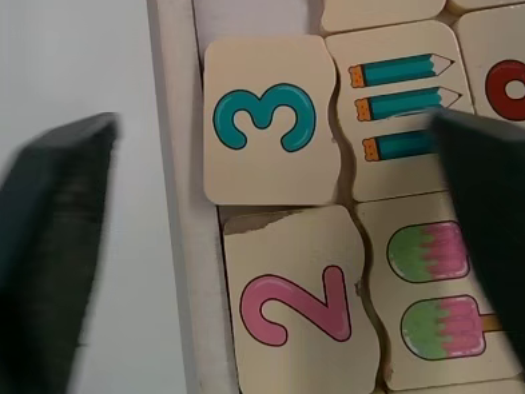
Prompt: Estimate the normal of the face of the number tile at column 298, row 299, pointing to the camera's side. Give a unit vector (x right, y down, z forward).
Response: [-0.05, 0.04, -1.00]

